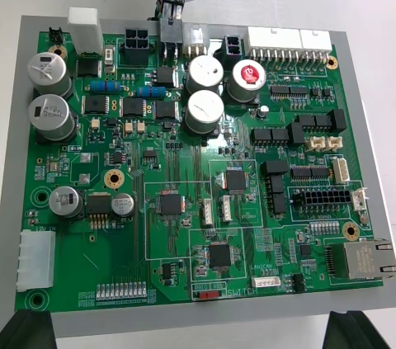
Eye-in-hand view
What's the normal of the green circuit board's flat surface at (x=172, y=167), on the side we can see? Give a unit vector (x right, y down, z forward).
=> (0.16, -0.24, -0.96)
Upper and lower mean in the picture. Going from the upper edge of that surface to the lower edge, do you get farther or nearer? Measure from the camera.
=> nearer
